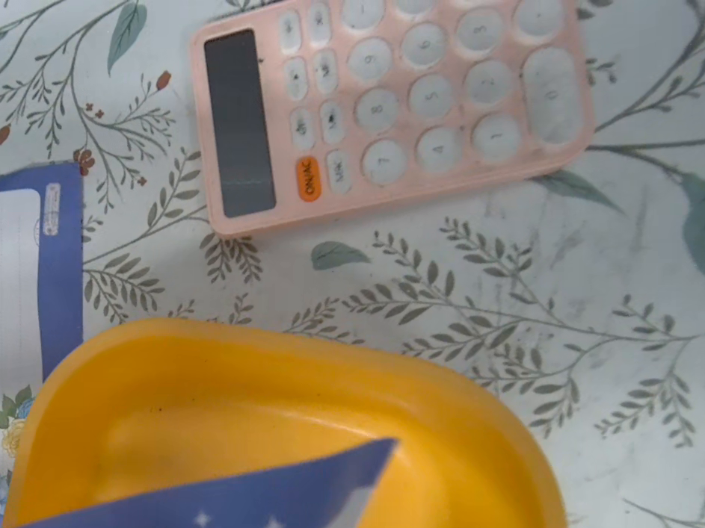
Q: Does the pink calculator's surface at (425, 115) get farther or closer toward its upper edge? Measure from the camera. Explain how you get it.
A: Normal (right, down, forward): (0.17, -0.33, -0.93)
Result: farther
